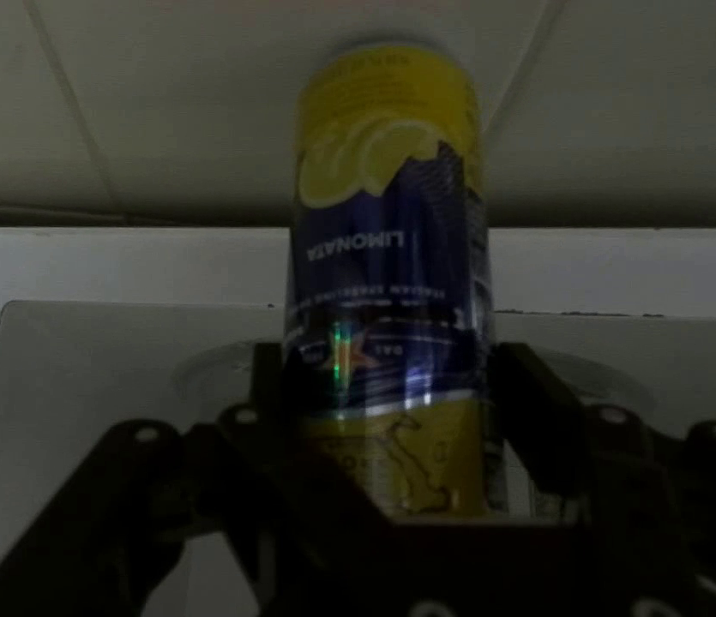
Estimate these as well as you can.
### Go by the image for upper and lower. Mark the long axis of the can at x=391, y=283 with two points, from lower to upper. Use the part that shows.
x=399, y=517 and x=382, y=43

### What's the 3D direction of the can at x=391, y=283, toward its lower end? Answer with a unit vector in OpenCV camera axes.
x=0.02, y=0.94, z=-0.34

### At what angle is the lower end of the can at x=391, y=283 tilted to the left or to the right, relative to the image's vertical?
To the right by 2°

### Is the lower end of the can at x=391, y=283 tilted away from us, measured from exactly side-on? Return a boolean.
False

